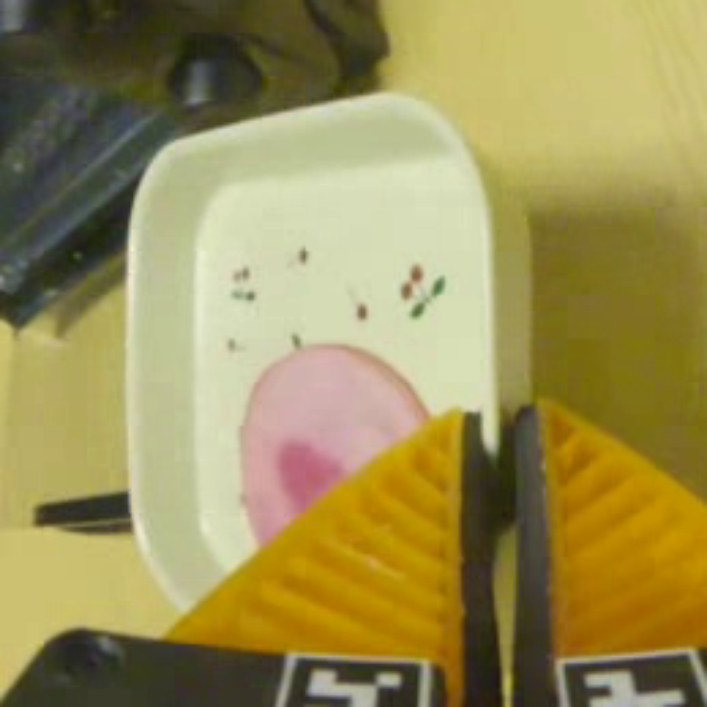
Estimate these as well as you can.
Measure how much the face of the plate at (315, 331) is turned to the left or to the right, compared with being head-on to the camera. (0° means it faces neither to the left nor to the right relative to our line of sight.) 48 degrees to the left
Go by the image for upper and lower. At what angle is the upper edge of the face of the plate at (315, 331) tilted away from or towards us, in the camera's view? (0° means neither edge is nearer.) 5 degrees away from us
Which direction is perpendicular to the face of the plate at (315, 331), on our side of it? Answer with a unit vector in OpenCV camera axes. [-0.72, -0.03, -0.70]
